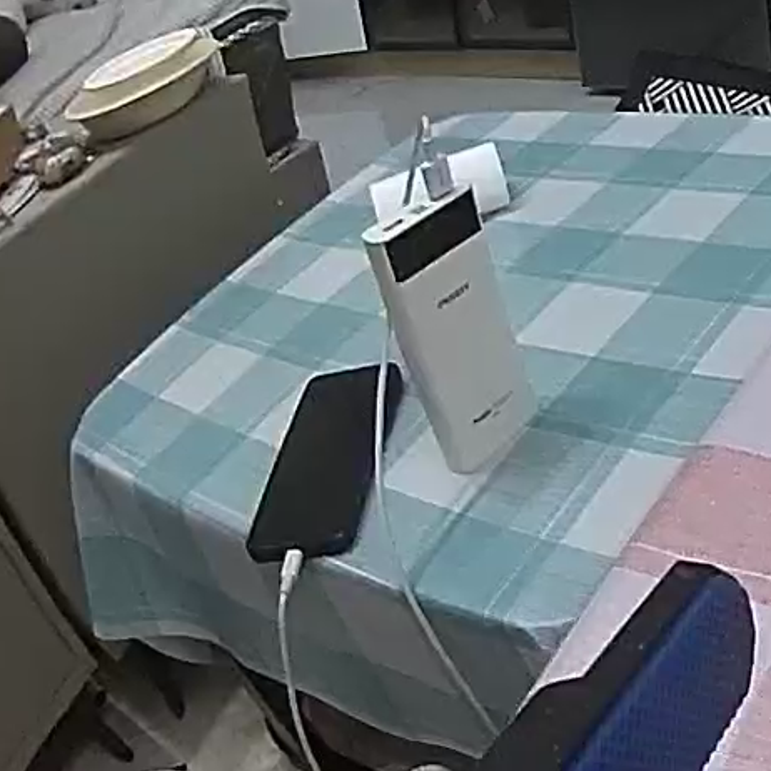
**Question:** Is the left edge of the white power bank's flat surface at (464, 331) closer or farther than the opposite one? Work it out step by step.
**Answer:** Normal (right, down, forward): [0.51, 0.24, -0.83]
Result: closer

